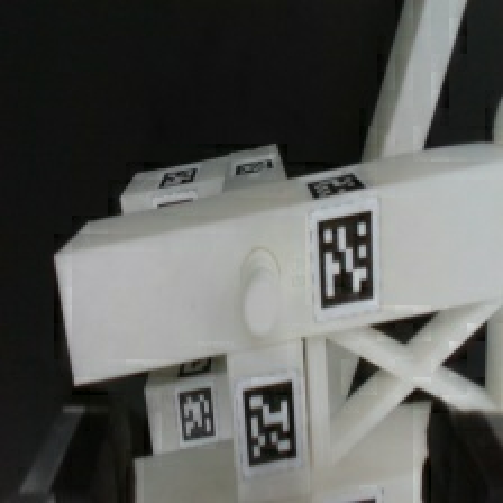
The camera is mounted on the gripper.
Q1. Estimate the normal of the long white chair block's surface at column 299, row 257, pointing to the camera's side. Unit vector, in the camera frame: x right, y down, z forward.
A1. x=0.02, y=0.25, z=-0.97

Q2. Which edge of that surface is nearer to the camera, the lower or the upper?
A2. the upper edge

